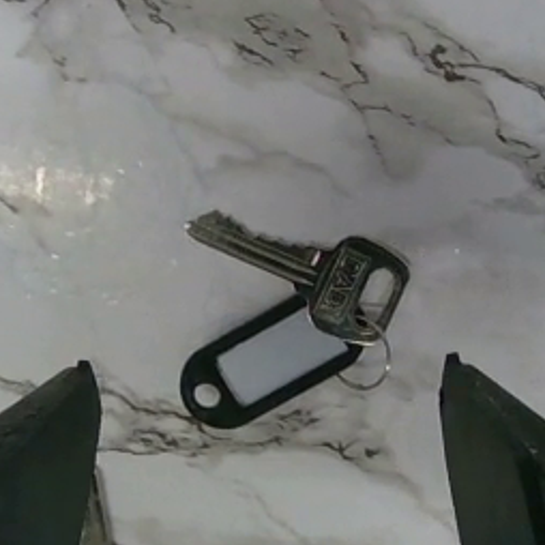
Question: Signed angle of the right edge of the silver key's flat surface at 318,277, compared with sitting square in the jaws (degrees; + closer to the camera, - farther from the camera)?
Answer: 4

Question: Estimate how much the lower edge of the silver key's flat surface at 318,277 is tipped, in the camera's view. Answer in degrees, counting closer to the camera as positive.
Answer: -15

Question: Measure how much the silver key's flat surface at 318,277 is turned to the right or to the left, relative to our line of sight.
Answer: Left by 3 degrees.

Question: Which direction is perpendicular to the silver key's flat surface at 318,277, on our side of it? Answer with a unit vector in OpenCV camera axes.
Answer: x=-0.11, y=0.25, z=-0.96

